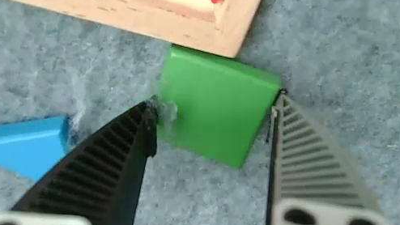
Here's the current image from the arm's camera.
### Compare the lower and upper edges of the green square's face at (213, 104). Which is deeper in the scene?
The lower edge.

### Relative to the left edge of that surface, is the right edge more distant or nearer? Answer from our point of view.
More distant.

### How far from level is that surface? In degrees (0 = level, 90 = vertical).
4°.

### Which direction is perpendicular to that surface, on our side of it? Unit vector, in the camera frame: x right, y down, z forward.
[0.09, 0.57, -0.82]

